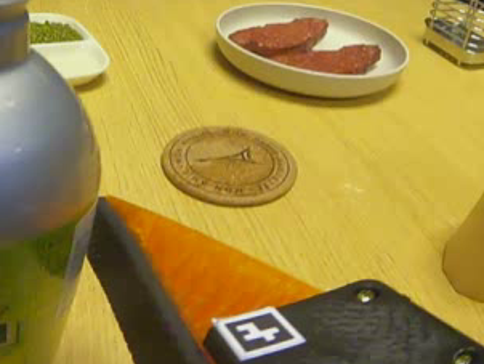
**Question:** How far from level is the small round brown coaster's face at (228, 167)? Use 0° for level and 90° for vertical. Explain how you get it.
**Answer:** Normal (right, down, forward): [0.19, -0.73, -0.66]
Up: [0.23, -0.73, -0.64]
Result: 2 degrees.

